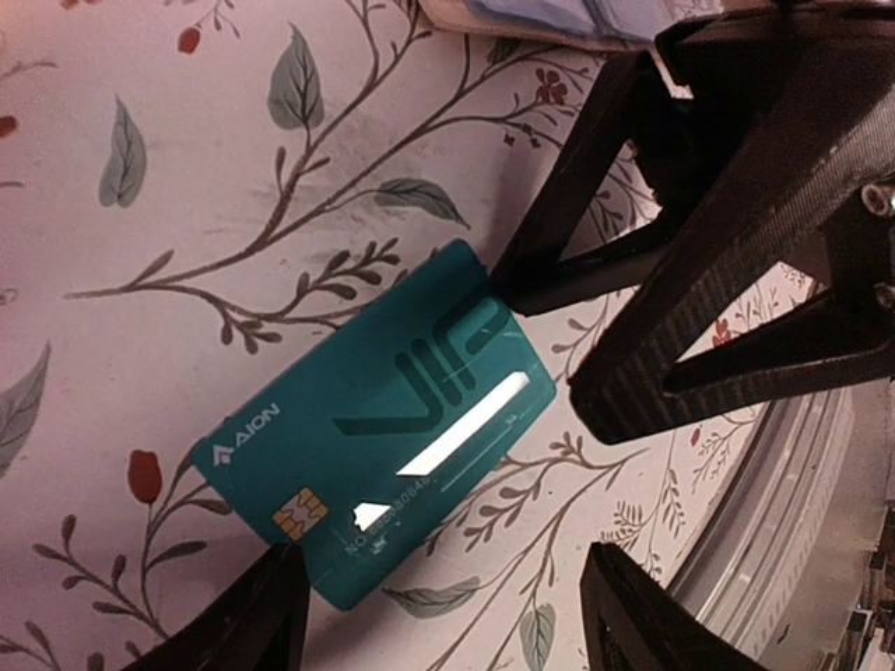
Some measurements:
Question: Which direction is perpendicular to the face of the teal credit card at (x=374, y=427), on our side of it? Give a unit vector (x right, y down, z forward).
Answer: x=0.50, y=-0.06, z=-0.86

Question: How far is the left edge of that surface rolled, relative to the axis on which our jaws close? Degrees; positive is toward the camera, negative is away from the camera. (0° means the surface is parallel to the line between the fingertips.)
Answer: 30

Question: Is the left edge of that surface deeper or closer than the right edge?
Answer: Closer.

